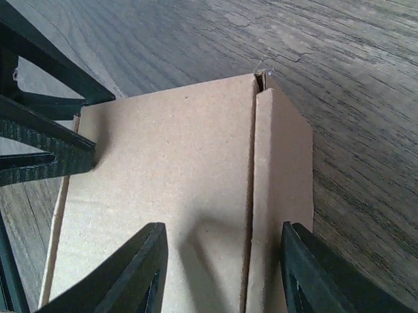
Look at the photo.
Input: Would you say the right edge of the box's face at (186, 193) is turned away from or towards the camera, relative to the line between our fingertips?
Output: towards
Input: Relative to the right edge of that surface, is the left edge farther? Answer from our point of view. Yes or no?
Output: yes
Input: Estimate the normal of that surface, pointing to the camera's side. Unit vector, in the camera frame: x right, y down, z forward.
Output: [-0.56, -0.19, -0.81]
